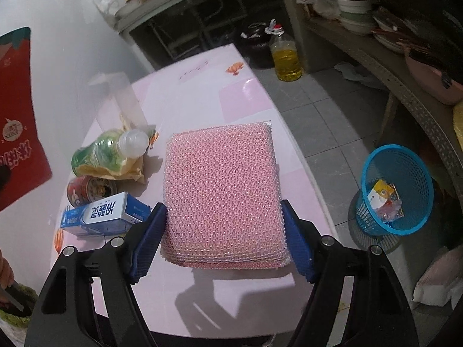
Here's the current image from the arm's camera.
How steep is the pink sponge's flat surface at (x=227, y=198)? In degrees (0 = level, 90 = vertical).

15 degrees

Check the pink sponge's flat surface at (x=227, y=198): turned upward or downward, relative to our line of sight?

up

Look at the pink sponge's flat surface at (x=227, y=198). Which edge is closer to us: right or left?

right

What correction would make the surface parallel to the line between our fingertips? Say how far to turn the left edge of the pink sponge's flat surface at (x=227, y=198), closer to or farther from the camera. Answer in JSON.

{"turn": "closer", "degrees": 10}

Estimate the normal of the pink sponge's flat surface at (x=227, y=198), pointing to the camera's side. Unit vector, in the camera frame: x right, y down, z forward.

(-0.12, -0.38, -0.92)

